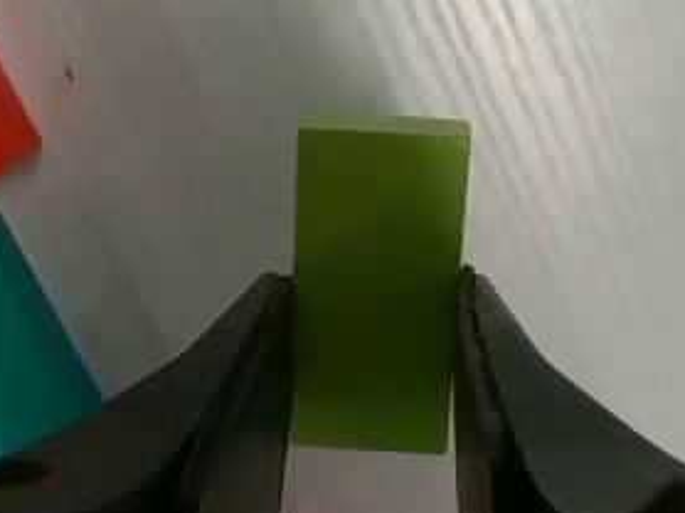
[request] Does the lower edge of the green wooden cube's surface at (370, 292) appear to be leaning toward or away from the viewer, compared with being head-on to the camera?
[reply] Away.
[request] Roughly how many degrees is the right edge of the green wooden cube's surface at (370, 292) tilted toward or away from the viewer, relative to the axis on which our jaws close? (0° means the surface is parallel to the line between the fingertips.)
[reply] Away by 2 degrees.
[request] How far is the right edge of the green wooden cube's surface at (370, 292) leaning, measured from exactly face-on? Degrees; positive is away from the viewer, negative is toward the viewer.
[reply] -1
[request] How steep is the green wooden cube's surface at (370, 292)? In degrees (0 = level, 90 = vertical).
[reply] 4 degrees.
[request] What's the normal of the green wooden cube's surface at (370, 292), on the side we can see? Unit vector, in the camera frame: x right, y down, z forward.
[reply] (-0.04, 0.26, -0.96)
